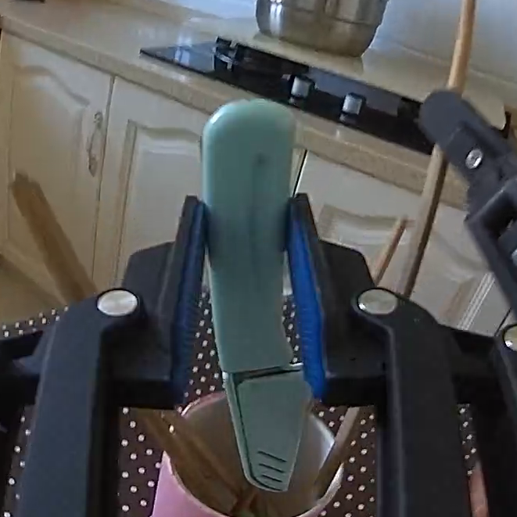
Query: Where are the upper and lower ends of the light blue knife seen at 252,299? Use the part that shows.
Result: 233,101 and 270,491
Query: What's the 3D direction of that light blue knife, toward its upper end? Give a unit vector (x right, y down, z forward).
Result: (-0.07, -0.87, -0.48)
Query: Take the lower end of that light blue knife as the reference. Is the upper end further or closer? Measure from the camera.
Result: Closer
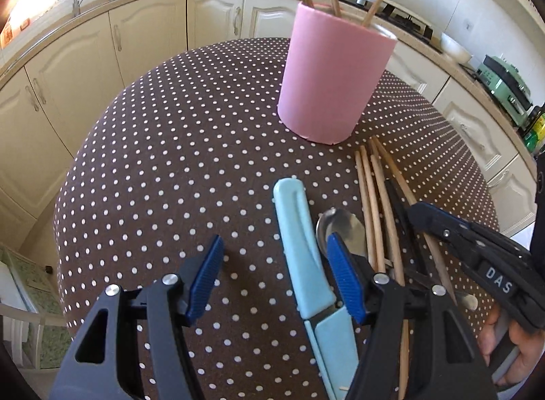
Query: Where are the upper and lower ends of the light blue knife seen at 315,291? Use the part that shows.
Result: 278,180 and 350,397
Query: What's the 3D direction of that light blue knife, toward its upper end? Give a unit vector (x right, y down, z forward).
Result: (-0.28, -0.89, 0.35)
